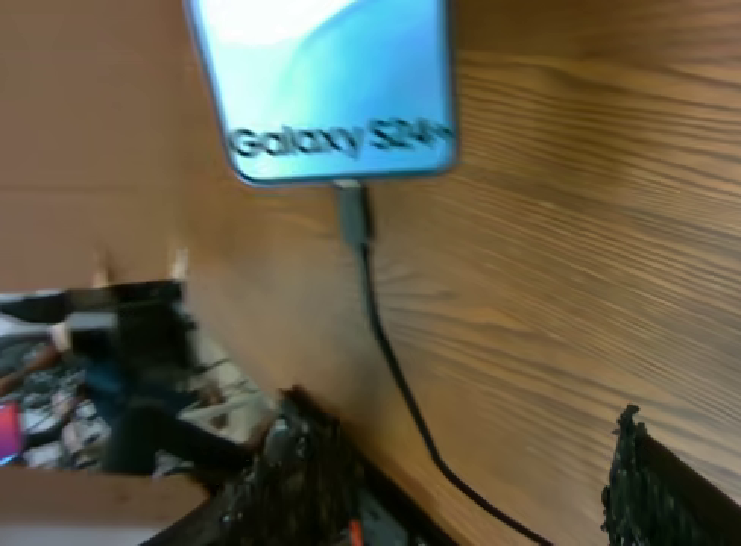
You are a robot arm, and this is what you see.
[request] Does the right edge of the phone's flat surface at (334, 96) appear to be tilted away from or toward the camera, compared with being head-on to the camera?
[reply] Toward.
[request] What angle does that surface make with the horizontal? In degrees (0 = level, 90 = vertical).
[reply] 48 degrees.
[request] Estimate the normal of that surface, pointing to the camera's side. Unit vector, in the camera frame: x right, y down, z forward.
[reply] (-0.15, 0.41, -0.90)
